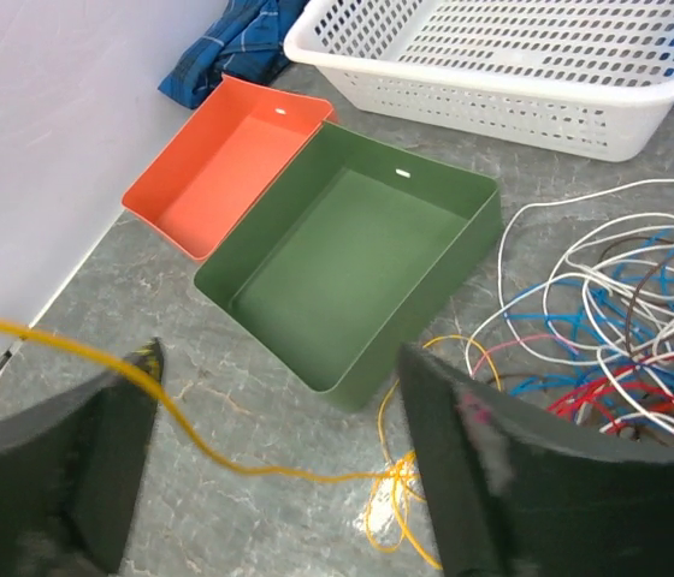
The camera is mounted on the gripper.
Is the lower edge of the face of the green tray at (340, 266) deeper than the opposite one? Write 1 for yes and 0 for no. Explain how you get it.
Normal (right, down, forward): (-0.35, -0.45, -0.82)
Result: 0
